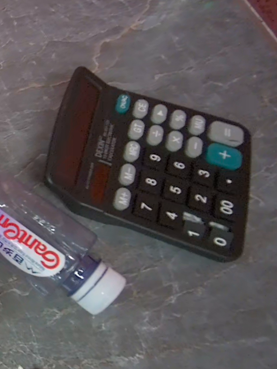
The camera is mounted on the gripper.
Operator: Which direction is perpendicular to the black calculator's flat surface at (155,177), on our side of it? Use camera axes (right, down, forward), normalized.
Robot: [0.51, -0.41, -0.76]
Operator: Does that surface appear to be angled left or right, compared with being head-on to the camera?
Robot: right
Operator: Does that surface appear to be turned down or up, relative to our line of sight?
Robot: up
